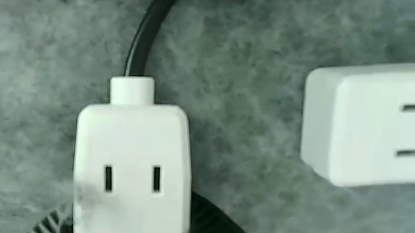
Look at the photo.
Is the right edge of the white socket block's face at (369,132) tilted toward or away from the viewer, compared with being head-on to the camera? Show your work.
Normal (right, down, forward): x=0.25, y=0.24, z=-0.94
Result: away

